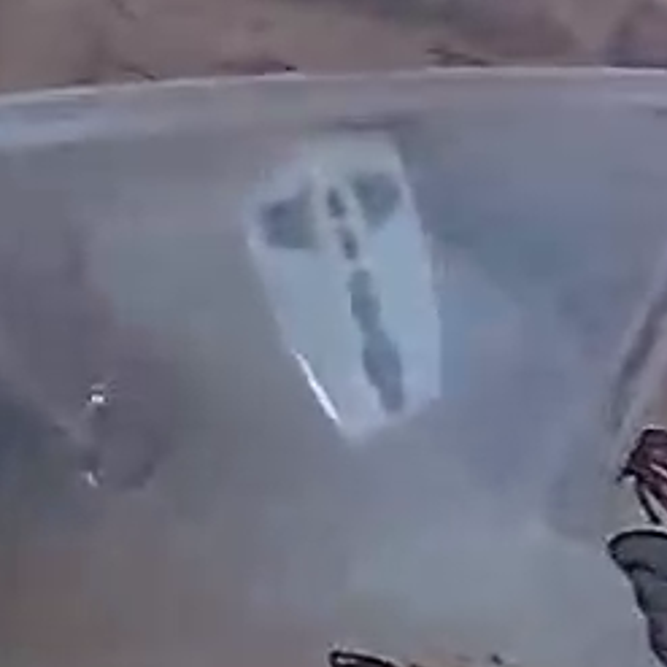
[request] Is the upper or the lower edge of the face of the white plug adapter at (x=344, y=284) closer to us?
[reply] The upper edge
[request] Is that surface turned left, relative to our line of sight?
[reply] No
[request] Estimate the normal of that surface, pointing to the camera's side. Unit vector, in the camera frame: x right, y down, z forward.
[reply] (0.59, 0.64, -0.49)
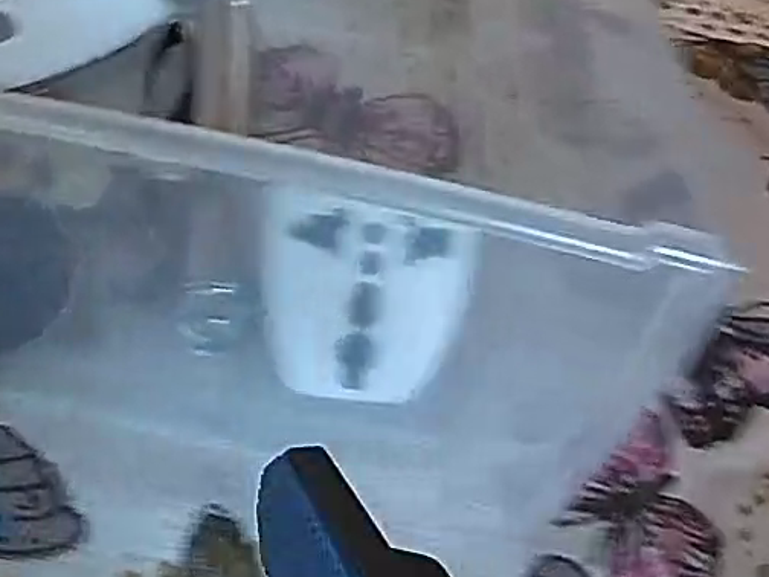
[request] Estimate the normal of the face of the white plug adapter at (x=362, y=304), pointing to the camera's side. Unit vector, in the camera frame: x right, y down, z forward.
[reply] (-0.09, 0.78, -0.62)
